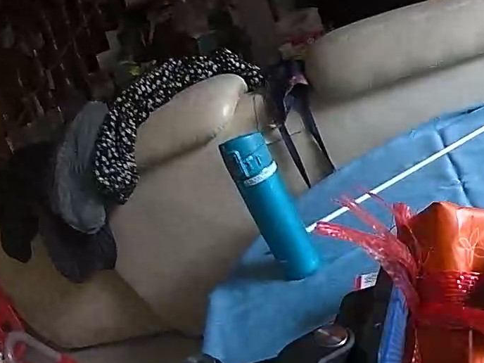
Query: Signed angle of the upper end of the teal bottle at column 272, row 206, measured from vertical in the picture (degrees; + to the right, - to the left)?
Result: -26
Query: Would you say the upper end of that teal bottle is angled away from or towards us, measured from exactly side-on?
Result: towards
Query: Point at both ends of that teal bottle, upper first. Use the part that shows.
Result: column 239, row 134 and column 309, row 276
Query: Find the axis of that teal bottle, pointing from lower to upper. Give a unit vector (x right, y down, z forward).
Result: x=-0.42, y=-0.84, z=-0.35
